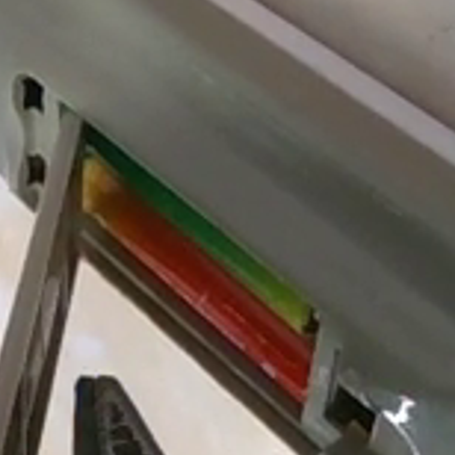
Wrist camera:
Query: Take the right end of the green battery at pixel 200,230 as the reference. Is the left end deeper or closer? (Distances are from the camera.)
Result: deeper
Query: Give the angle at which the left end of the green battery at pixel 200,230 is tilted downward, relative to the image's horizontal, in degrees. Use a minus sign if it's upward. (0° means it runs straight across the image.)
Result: -40
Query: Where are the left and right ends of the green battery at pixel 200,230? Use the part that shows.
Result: 89,138 and 313,324
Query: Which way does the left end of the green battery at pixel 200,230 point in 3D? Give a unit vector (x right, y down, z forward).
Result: x=-0.62, y=-0.51, z=0.59
